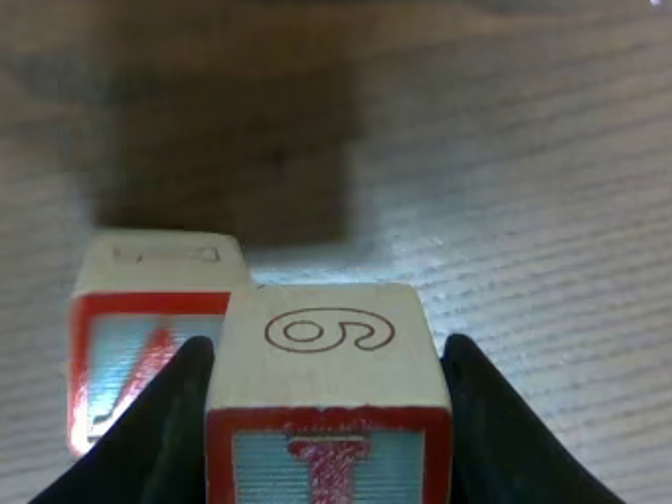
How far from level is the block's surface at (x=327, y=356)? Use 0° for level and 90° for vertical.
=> 81°.
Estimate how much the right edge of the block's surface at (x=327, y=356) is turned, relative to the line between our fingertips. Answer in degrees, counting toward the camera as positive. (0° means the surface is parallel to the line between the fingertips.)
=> 1
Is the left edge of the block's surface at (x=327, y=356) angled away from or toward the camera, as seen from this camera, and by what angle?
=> 0°.
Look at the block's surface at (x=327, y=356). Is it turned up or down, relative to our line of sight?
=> Up.
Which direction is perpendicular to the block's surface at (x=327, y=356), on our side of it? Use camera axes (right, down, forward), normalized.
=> x=0.01, y=-0.89, z=-0.46
